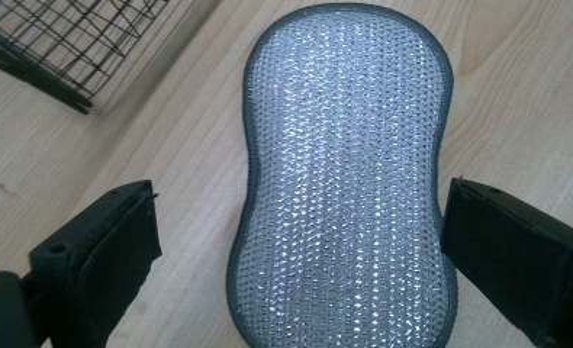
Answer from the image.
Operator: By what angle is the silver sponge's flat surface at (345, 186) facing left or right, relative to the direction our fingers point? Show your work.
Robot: Normal (right, down, forward): x=-0.02, y=-0.13, z=-0.99
Fingers: x=-0.06, y=-0.30, z=0.95
Result: Left by 5 degrees.
